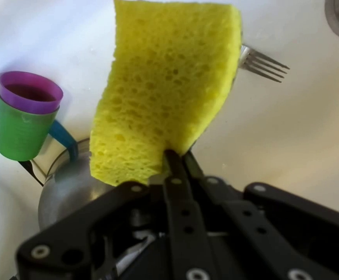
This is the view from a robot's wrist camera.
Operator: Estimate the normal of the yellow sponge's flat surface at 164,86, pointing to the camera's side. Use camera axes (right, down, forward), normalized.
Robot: [-0.22, 0.24, -0.94]
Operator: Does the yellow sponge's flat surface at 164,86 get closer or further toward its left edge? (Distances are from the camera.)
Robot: Further.
